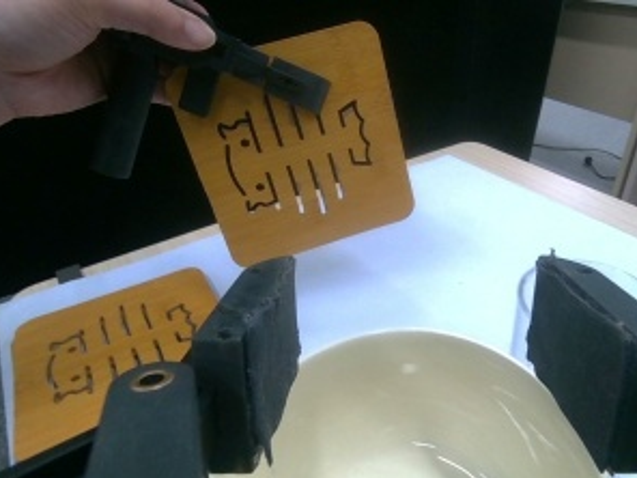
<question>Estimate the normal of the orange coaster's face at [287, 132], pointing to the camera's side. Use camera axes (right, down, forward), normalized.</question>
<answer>x=0.10, y=0.30, z=-0.95</answer>
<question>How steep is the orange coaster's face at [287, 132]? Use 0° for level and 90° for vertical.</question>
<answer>77 degrees</answer>
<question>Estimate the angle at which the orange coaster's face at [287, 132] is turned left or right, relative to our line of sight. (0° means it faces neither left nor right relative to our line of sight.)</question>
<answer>2 degrees right</answer>
